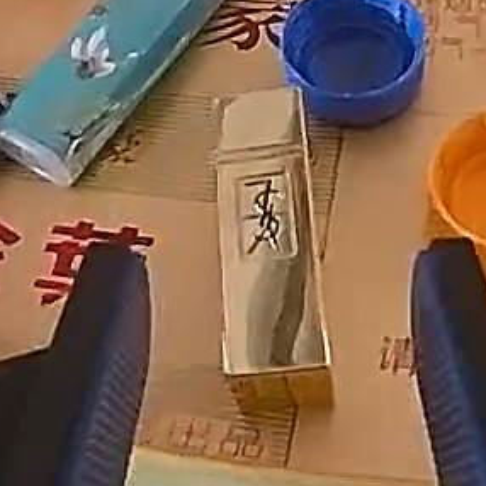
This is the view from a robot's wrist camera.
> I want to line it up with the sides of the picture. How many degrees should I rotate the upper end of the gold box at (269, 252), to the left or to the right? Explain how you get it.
Ends: upper (259, 89); lower (279, 415)
Result: Turn it 4° to the right.
